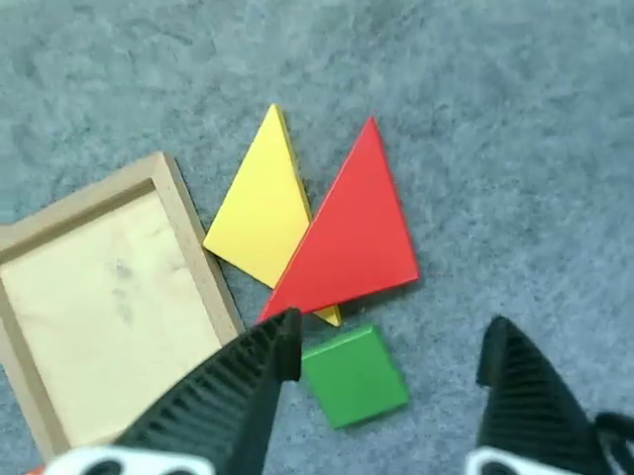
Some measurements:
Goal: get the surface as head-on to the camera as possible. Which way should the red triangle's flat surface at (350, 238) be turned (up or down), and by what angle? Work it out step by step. Normal (right, down, forward): x=-0.12, y=-0.03, z=-0.99
Result: Turn it down by 1°
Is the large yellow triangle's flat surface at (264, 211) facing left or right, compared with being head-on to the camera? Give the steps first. Normal (right, down, forward): x=-0.24, y=0.04, z=-0.97
Result: Left
